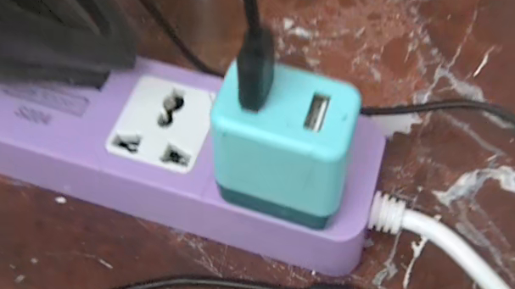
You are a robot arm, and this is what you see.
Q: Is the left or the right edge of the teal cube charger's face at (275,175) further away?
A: The left edge
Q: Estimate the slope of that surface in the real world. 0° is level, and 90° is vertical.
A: 87°
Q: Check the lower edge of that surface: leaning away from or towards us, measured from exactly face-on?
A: Away from us
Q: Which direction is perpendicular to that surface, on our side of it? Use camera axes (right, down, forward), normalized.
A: [-0.31, 0.79, -0.53]
